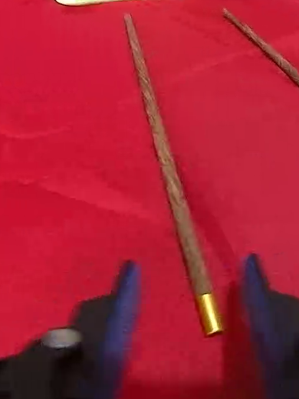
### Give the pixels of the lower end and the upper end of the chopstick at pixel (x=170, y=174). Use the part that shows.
(x=214, y=334) and (x=127, y=14)

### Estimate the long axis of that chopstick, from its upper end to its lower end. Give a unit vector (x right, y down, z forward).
[0.17, 0.79, -0.59]

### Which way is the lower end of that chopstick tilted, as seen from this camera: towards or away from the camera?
Towards.

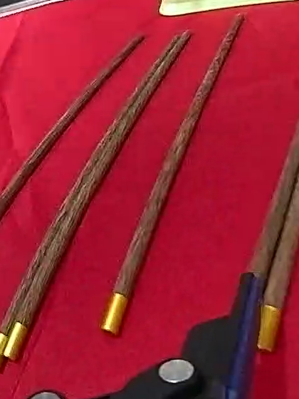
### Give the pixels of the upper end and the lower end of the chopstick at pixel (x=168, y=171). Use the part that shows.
(x=240, y=14) and (x=108, y=333)

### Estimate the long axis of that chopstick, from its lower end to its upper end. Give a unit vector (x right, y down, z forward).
[0.32, -0.75, 0.59]

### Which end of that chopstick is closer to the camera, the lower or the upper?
Lower.

